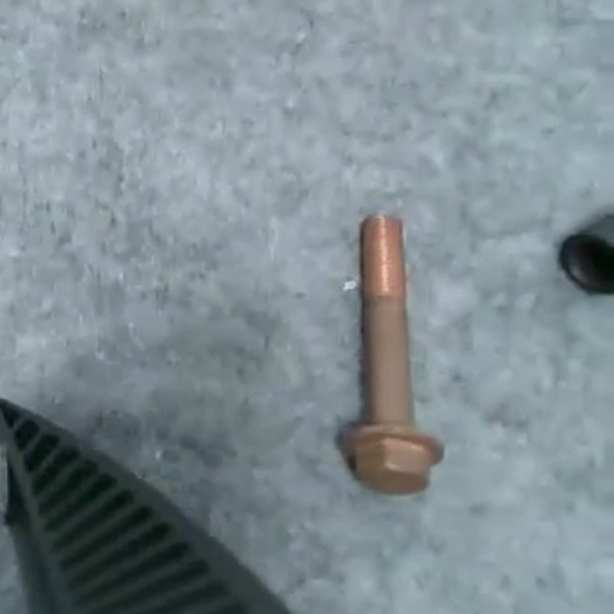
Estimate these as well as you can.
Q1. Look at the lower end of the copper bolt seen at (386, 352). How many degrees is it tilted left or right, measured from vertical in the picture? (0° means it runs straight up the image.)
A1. Right by 3 degrees.

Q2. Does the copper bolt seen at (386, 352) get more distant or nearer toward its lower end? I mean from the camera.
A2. Nearer.

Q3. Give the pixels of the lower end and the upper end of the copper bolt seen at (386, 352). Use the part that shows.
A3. (394, 493) and (379, 216)

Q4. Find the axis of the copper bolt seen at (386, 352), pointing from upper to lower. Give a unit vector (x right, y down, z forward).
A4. x=-0.02, y=0.81, z=-0.59

